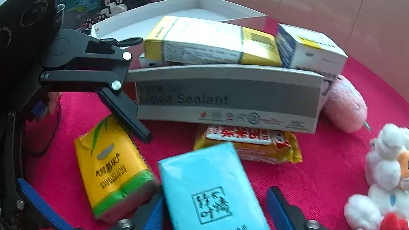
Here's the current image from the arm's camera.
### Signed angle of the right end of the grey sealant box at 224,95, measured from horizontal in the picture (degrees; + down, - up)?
3

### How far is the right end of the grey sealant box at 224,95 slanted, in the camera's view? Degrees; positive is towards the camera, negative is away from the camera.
13

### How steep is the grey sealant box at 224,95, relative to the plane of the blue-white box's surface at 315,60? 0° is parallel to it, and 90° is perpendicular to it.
16°

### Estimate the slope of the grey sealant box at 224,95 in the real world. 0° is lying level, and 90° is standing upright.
8°

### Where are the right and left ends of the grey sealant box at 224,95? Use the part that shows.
322,105 and 126,95

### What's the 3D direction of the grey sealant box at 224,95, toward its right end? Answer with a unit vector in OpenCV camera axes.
[0.96, 0.06, -0.27]

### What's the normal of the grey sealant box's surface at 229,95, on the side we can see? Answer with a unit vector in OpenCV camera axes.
[-0.28, 0.31, -0.91]

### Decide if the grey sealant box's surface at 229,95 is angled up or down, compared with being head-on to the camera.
Down

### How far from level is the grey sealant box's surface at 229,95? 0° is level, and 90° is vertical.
62°

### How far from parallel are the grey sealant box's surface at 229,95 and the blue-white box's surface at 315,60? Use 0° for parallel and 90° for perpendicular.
30°

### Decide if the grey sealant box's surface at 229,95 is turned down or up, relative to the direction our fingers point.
Down

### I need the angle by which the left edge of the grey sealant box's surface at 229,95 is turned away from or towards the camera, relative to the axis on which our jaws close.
Away by 12°

